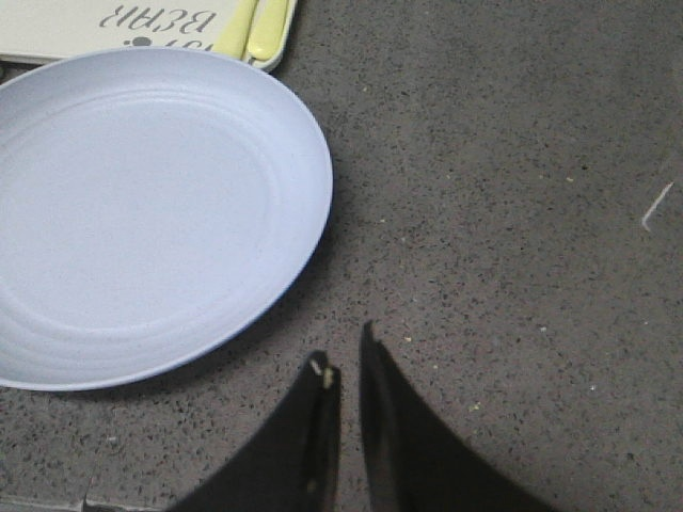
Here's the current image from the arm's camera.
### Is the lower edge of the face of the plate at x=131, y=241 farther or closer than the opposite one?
closer

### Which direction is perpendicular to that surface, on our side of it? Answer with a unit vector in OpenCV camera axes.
(0.00, -0.54, -0.84)

